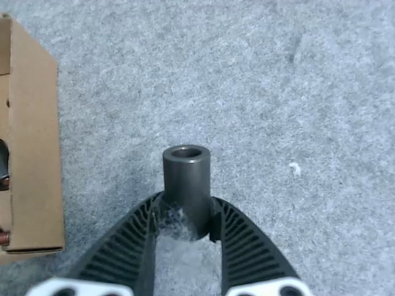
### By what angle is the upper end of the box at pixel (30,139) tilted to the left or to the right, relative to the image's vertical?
Left by 3 degrees.

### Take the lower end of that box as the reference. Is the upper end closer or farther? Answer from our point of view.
Farther.

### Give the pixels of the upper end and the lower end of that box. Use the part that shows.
(26,16) and (37,257)

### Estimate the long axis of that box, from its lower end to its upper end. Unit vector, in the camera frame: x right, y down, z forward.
x=-0.19, y=-0.95, z=0.25

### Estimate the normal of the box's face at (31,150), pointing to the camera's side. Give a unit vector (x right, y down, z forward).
x=0.98, y=-0.19, z=-0.06

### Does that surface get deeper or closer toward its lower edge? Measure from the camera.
Closer.

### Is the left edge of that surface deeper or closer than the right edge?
Closer.

